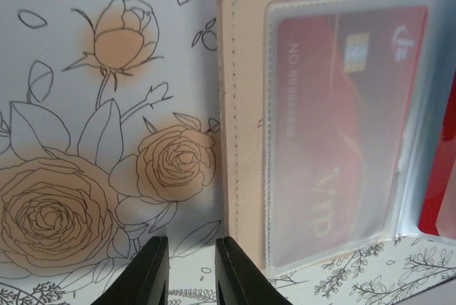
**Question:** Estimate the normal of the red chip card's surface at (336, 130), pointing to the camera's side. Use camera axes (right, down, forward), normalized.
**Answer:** (0.39, 0.32, -0.87)

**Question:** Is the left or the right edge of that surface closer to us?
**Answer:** The left edge.

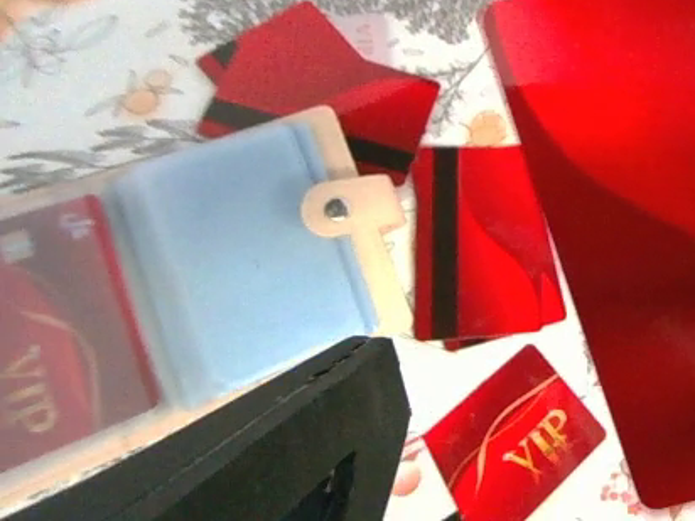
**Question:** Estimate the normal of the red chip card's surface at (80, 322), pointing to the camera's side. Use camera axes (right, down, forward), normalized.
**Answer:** (-0.13, -0.15, -0.98)

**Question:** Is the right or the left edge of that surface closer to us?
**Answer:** The right edge.

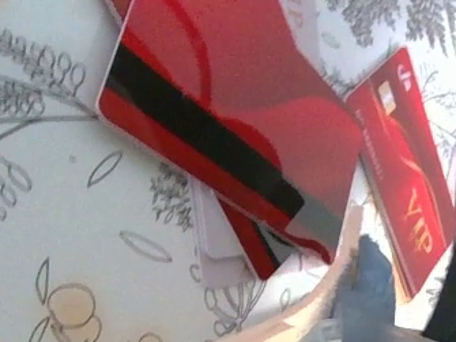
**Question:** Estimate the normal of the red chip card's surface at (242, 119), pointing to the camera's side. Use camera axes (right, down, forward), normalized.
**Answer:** (0.72, -0.11, -0.69)

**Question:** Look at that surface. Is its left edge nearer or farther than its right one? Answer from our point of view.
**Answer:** Nearer.

